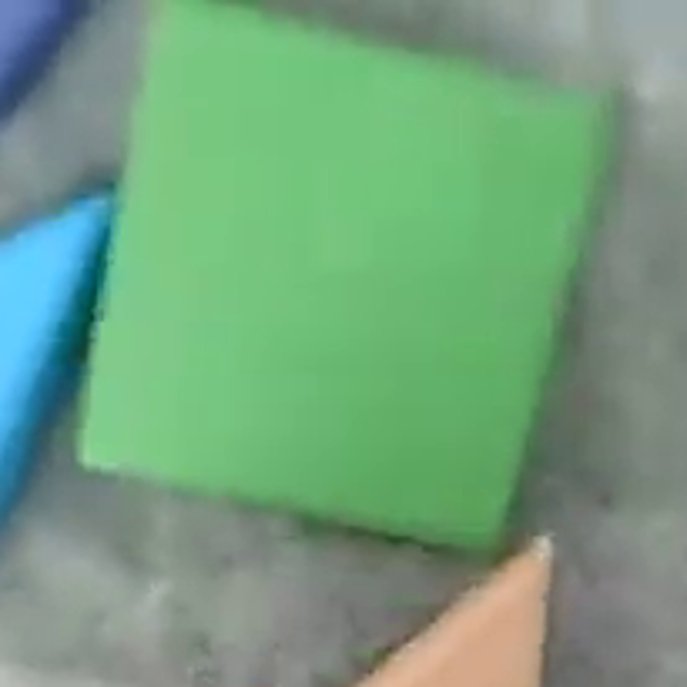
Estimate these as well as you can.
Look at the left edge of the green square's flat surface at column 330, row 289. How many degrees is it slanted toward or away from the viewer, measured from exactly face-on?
away by 1°
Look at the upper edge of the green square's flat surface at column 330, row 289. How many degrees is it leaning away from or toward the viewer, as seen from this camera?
away by 2°
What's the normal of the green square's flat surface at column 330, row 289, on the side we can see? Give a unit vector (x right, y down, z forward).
x=-0.01, y=0.00, z=-1.00
